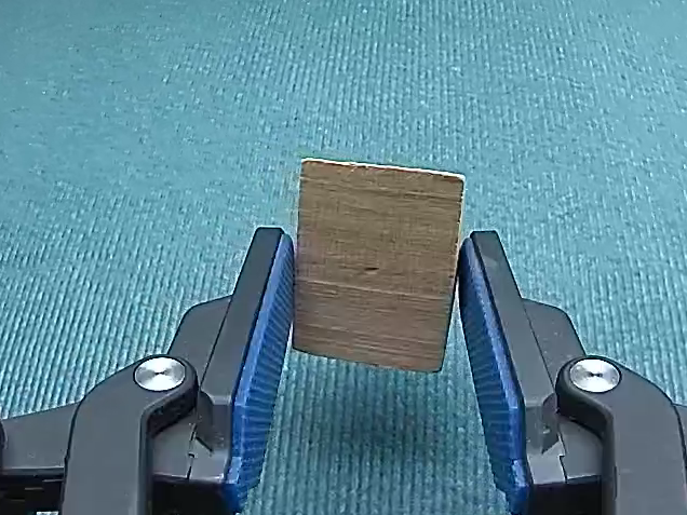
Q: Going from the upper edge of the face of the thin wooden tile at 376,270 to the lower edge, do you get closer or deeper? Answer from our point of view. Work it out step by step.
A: Normal (right, down, forward): [-0.26, 0.32, -0.91]
Result: deeper
